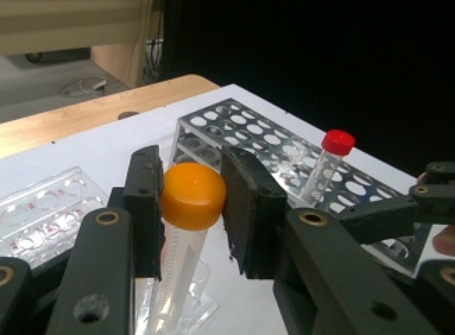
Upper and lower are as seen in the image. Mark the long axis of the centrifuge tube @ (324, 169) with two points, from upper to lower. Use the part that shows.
(343, 131) and (305, 204)
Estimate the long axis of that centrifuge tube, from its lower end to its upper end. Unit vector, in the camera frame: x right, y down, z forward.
x=0.17, y=-0.74, z=-0.65
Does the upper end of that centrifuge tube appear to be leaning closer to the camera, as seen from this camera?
Yes.
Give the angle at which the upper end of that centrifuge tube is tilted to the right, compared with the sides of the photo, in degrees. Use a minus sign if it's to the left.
28
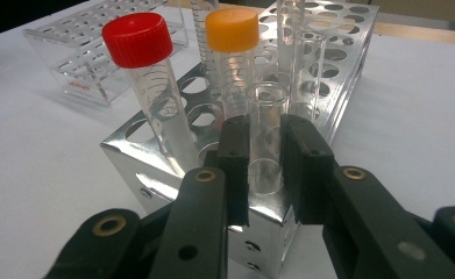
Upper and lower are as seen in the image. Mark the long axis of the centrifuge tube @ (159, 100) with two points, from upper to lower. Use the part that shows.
(125, 15) and (189, 172)
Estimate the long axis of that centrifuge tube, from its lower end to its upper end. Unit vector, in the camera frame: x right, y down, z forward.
x=-0.12, y=-0.66, z=-0.74
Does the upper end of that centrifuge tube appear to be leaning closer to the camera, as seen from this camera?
Yes.
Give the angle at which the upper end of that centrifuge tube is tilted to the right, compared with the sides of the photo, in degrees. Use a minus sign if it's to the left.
-22
